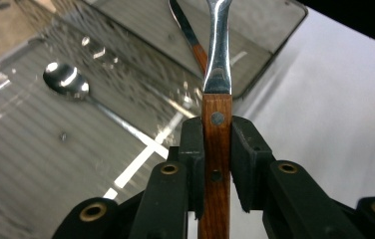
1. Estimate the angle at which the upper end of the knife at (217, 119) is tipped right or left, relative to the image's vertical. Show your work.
Ends: upper (219, 0); lower (216, 238)
Result: 1 degree right
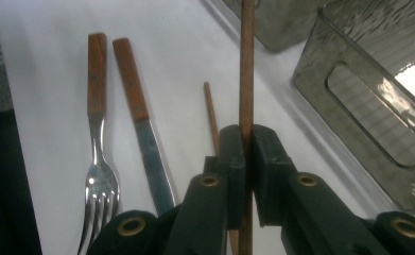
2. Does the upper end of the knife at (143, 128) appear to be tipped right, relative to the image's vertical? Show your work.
Ends: upper (120, 38); lower (166, 212)
Result: no
